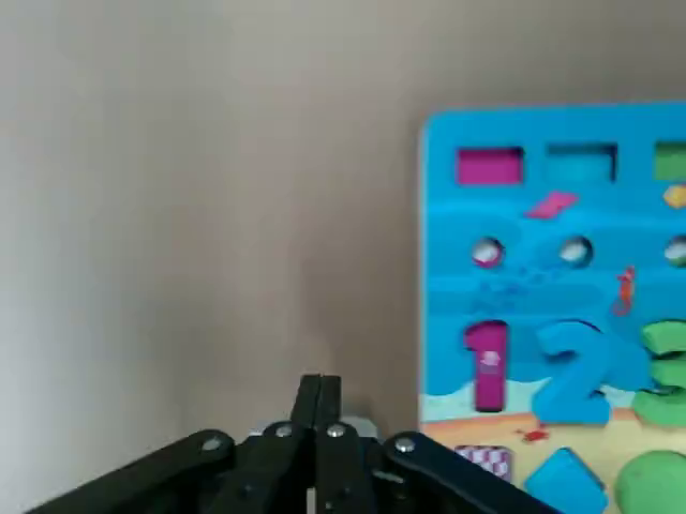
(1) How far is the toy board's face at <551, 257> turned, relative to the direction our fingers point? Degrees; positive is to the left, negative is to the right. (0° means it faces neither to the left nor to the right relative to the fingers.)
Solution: 5
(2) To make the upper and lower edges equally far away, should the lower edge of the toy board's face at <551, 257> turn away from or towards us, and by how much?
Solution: turn it 7° towards us
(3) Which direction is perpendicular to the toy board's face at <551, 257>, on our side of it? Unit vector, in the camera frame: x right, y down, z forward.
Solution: [-0.11, 0.11, -0.99]
